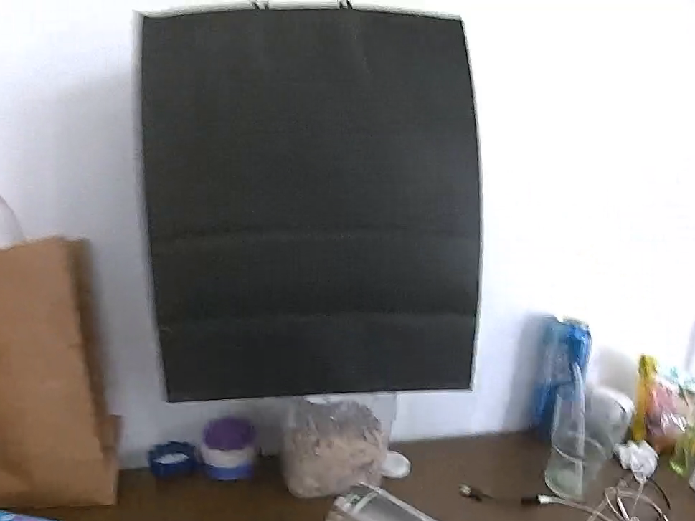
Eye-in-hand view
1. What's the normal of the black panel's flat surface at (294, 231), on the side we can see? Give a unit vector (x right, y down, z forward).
x=0.20, y=0.05, z=-0.98
